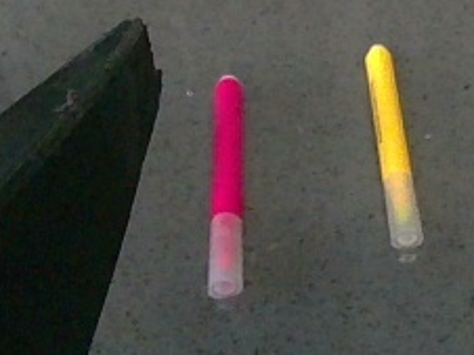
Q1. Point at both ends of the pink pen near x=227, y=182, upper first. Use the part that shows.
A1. x=230, y=76 and x=225, y=297

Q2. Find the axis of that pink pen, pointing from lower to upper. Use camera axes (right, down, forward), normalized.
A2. x=-0.02, y=-0.77, z=0.64

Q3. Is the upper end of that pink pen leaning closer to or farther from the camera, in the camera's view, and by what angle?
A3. farther by 40°

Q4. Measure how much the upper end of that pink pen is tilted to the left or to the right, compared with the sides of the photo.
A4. right by 1°

